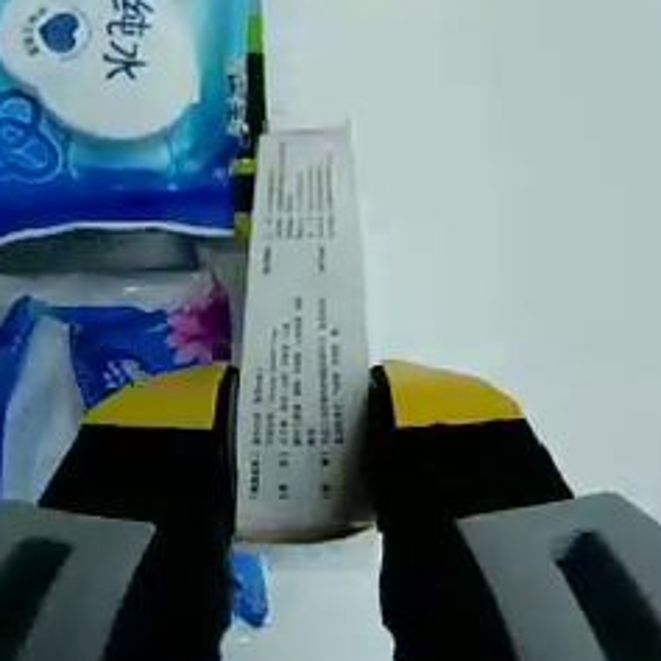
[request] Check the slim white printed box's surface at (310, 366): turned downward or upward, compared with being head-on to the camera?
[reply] up
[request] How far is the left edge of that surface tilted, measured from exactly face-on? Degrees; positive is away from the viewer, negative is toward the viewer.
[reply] -1
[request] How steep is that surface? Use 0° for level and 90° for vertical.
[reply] 32°
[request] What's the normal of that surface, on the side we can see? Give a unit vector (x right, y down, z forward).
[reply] [0.04, -0.56, -0.83]
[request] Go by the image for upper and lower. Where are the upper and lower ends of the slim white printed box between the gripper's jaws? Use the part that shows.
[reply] (305, 126) and (301, 544)
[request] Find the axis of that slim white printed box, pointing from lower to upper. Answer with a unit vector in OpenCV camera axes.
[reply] [-0.02, -0.83, 0.56]
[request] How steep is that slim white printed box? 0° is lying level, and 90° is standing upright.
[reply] 31°
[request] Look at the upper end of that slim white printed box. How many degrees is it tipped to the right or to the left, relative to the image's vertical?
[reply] right by 1°
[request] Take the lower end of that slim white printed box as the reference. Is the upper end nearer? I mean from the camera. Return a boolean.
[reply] false
